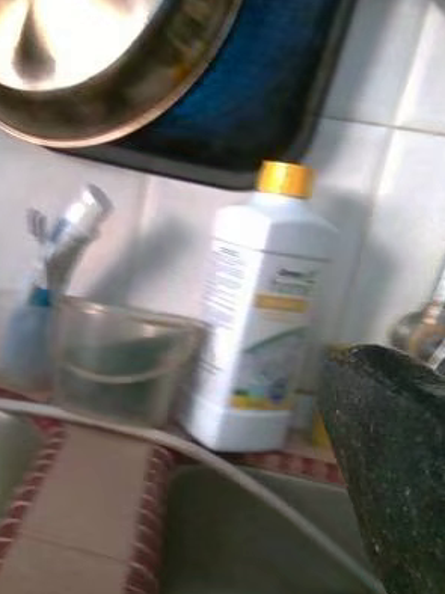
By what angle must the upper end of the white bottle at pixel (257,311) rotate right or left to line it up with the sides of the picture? turn it 10° left
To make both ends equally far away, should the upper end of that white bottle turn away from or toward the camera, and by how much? turn it 7° away from the camera
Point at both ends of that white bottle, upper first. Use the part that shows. (283,163) and (231,453)
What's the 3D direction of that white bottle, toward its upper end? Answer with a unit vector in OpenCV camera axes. x=0.16, y=-0.98, z=-0.11
